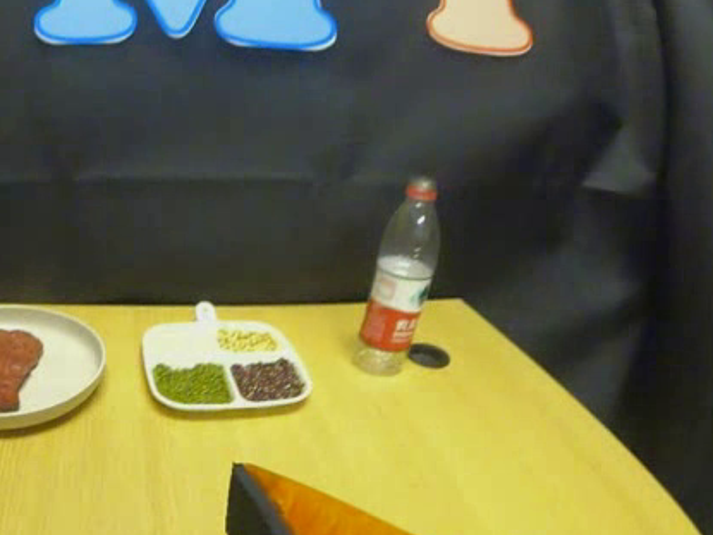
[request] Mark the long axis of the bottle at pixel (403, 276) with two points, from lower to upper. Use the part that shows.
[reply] (373, 373) and (424, 177)
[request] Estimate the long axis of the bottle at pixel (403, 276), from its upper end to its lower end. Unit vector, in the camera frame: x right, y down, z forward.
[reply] [-0.21, 0.96, 0.21]
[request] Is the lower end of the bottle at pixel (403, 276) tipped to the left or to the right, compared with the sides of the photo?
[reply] Left.
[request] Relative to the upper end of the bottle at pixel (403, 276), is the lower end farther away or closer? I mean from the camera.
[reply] Farther away.
